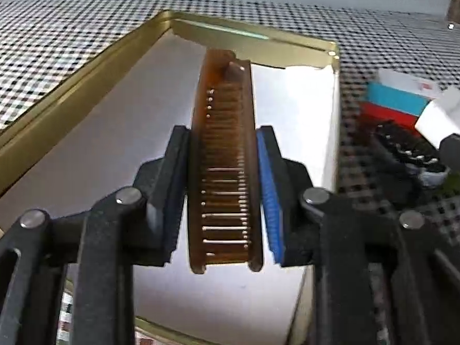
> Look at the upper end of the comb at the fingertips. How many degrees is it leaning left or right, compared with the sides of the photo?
Right by 1 degree.
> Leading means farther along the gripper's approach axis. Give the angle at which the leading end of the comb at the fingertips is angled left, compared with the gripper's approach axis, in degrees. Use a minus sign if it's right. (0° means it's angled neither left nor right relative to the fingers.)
-2
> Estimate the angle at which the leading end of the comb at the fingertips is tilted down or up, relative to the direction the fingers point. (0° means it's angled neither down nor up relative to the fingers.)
Up by 29 degrees.
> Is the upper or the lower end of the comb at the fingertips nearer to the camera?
The lower end.
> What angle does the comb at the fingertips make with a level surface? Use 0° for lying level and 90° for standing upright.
15 degrees.
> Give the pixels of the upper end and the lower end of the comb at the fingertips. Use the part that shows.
225,48 and 220,274
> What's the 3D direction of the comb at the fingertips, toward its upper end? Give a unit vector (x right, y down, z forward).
(0.01, -0.91, 0.42)
